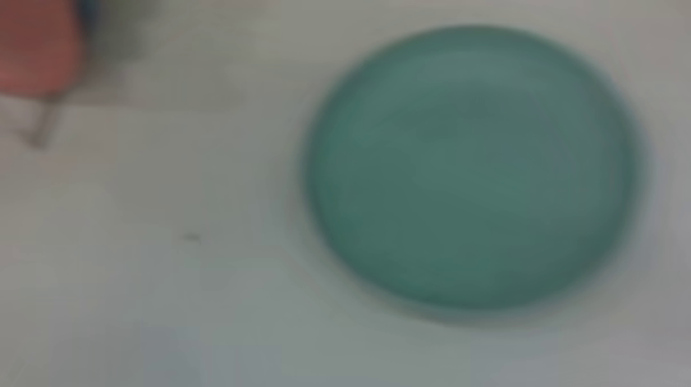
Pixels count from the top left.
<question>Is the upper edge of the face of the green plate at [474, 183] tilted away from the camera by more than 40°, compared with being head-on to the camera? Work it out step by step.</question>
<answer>Normal (right, down, forward): (-0.12, -0.50, -0.86)
Result: No.</answer>
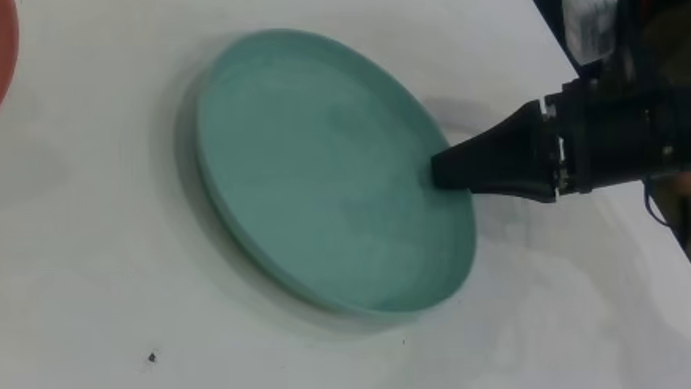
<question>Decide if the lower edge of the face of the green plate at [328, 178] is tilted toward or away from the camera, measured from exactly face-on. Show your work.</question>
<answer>Normal (right, down, forward): (0.57, -0.50, -0.65)
Result: Toward.</answer>
